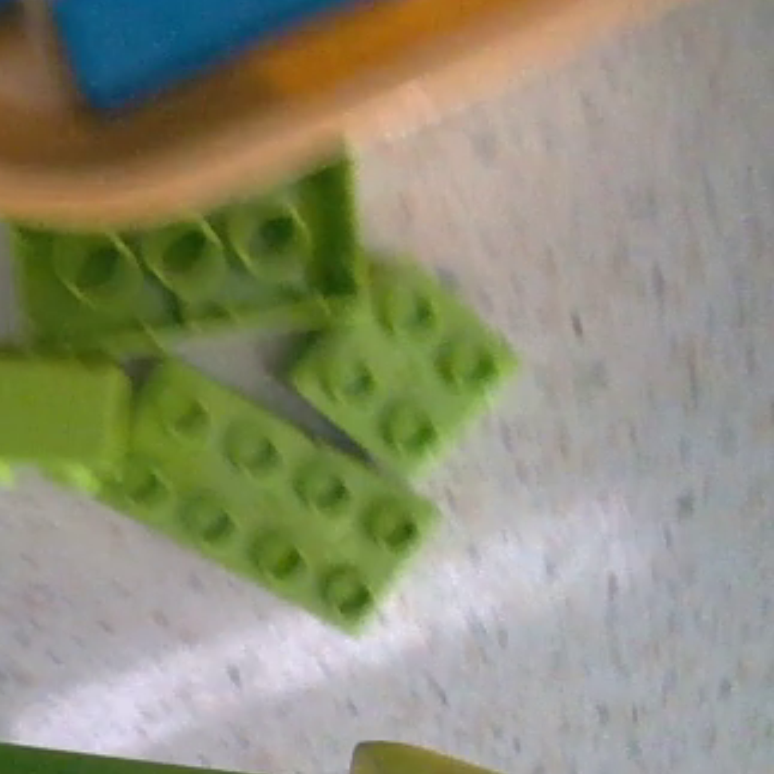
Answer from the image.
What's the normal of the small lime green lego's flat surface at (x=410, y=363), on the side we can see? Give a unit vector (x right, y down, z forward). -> (0.32, 0.14, -0.94)
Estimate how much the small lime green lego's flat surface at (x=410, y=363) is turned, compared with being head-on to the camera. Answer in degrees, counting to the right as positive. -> 20
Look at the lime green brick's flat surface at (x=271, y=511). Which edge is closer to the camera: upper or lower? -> upper
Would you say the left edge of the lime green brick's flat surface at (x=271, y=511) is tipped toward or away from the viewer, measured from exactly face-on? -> toward
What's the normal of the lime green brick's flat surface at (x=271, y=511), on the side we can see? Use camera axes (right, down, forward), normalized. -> (0.36, 0.16, -0.92)
